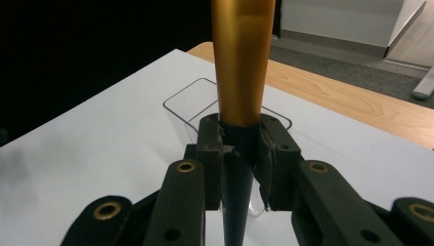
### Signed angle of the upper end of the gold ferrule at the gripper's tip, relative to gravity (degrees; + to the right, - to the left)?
9

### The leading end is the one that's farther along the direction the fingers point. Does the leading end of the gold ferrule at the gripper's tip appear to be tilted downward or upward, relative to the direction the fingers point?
down

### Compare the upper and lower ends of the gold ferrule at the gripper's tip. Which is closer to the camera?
upper

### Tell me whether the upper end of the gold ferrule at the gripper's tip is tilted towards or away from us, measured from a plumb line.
away

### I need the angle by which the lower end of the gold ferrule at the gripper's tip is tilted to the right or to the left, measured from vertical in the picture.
2° left

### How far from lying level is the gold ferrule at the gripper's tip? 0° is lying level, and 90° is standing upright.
76°

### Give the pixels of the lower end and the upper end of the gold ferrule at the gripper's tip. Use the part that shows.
<239, 125> and <244, 0>

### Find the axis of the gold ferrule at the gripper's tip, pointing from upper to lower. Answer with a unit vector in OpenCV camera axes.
[0.02, 0.83, 0.56]

